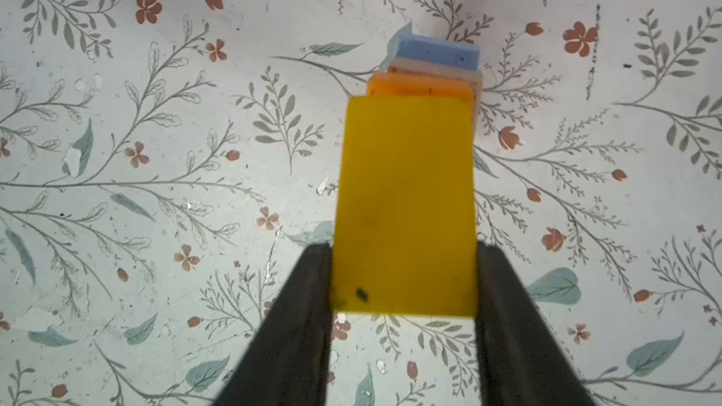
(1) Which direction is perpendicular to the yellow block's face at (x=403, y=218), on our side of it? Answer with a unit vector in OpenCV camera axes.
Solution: x=-0.13, y=-0.14, z=-0.98
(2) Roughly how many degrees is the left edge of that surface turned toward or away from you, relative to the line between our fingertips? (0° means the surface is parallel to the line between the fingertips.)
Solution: 3° away.
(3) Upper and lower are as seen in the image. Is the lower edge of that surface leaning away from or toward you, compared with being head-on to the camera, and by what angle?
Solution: 6° toward.
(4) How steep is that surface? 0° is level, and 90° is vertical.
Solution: 33°.
